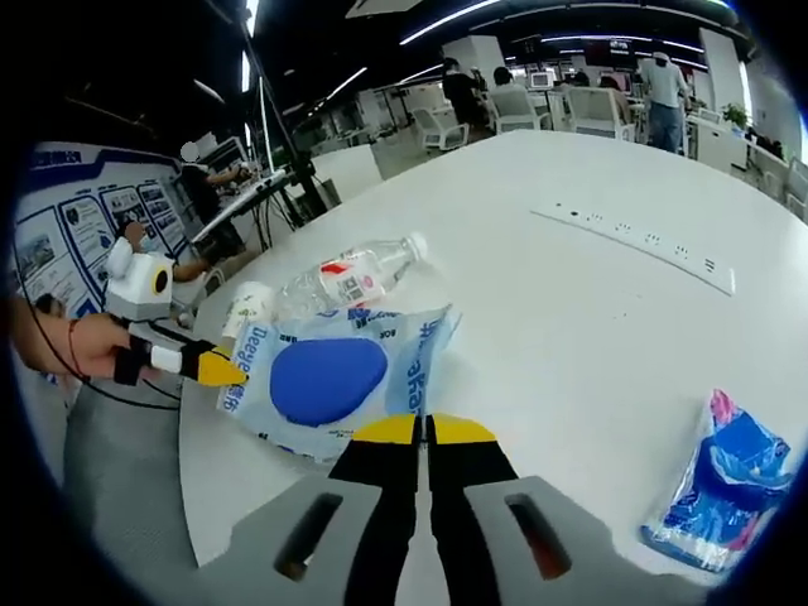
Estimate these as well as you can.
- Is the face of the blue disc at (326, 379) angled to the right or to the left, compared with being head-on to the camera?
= Left.
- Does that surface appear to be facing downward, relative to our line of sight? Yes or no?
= No.
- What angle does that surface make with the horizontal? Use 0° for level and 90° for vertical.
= 2°.
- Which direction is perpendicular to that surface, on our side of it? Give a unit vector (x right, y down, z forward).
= [-0.34, -0.68, -0.65]
